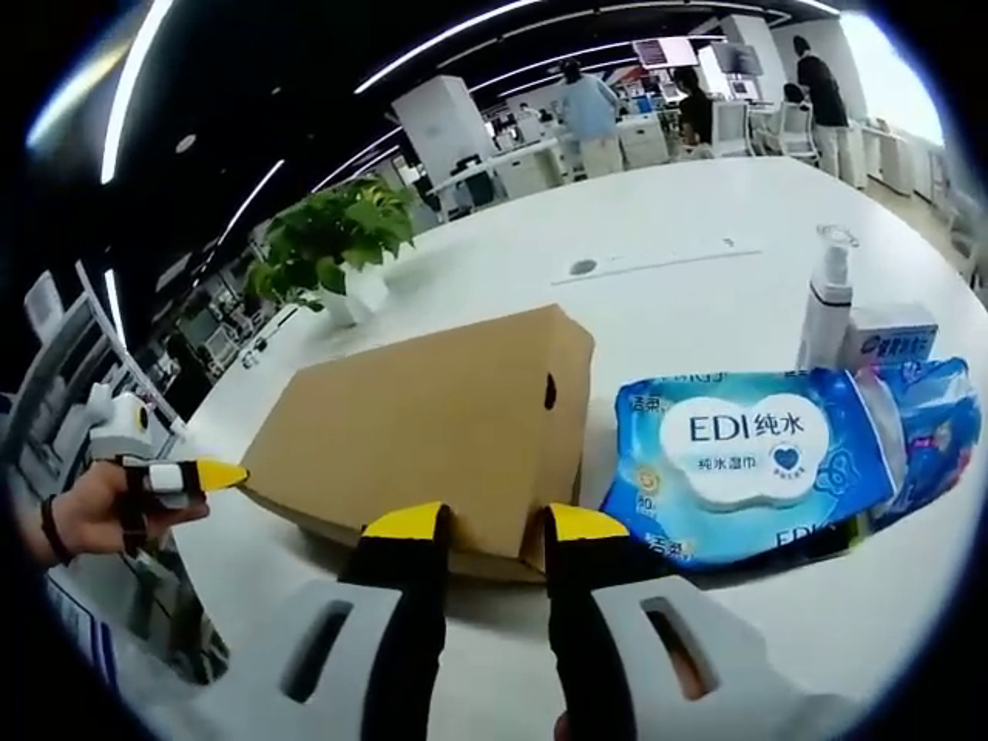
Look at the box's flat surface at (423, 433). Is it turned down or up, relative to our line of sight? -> up
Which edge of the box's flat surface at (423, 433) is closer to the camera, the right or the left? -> right
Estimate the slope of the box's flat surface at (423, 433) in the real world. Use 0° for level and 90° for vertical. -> 7 degrees
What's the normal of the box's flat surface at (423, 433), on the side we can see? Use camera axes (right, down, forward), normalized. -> x=-0.41, y=-0.61, z=-0.67
